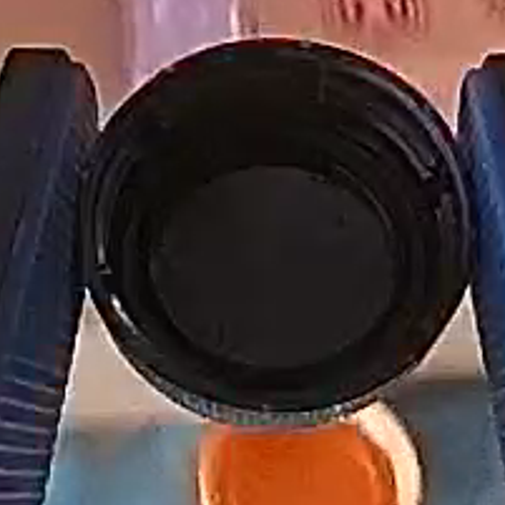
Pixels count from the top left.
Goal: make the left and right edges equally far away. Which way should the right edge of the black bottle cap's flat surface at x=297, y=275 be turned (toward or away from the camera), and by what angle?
turn it 2° toward the camera
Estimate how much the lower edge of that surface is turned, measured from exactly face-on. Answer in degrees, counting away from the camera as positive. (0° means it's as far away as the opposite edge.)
-4
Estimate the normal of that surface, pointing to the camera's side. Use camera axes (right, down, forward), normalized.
(0.01, -0.08, -1.00)
